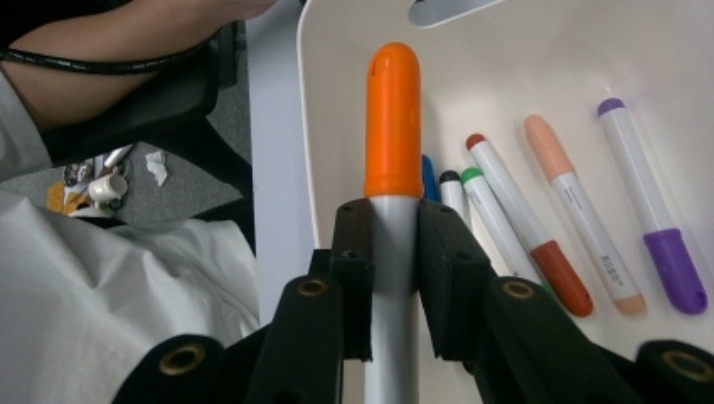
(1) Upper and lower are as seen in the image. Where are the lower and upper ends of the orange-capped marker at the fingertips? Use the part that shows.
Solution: (x=394, y=196) and (x=393, y=42)
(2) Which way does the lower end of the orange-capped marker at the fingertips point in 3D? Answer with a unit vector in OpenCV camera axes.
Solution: [-0.01, 0.98, -0.21]
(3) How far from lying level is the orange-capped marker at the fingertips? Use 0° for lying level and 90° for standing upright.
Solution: 1°
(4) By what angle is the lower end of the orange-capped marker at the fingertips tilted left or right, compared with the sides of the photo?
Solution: 0°
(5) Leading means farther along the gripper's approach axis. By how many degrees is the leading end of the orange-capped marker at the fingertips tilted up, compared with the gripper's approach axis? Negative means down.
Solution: 60
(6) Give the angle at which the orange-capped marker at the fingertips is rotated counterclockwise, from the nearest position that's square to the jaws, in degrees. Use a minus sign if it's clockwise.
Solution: -1
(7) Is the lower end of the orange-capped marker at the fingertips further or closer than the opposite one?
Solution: Closer
